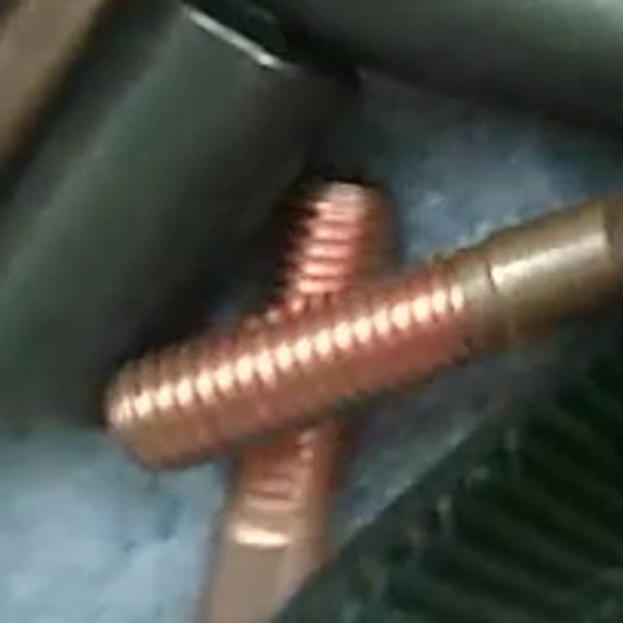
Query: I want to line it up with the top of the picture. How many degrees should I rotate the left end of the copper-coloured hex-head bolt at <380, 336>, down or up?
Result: Turn it 20 deg up
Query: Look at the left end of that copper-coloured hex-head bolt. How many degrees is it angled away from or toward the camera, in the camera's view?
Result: 14 deg away from the camera
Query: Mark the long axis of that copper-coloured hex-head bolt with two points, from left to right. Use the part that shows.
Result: <112, 436> and <616, 248>
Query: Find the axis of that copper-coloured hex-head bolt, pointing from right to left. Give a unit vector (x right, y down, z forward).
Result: x=-0.91, y=0.33, z=0.26
